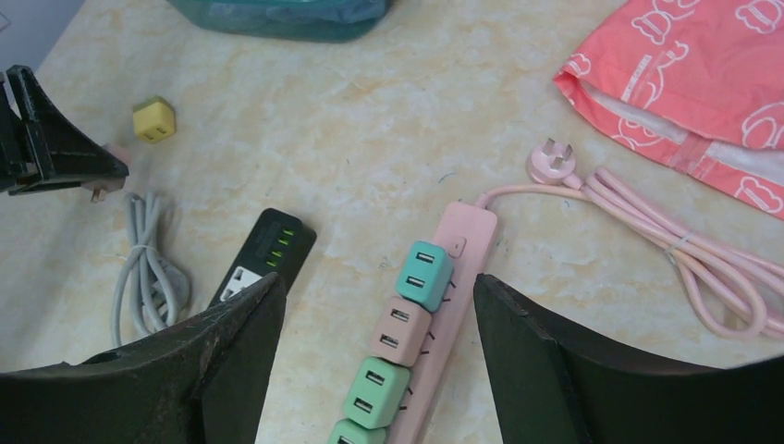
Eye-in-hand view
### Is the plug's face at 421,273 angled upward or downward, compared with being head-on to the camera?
Upward

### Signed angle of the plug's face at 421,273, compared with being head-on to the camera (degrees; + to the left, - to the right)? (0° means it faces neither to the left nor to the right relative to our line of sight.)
13

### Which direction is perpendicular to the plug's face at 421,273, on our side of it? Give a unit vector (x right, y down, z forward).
(-0.29, -0.37, -0.88)

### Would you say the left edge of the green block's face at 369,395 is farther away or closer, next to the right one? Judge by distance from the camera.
Farther away

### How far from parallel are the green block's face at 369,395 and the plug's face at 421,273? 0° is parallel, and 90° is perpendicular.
0 deg

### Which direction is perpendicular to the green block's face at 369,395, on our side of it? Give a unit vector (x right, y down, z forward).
(-0.28, -0.37, -0.88)

